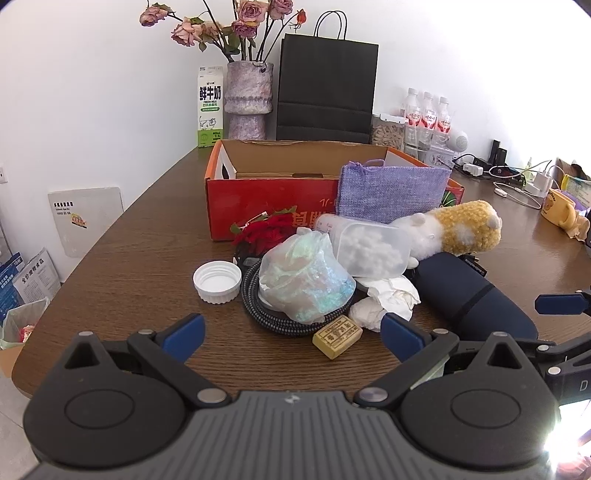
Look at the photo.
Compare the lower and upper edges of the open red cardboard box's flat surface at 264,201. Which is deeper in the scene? lower
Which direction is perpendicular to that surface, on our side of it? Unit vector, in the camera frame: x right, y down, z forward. (0.16, 0.57, -0.80)
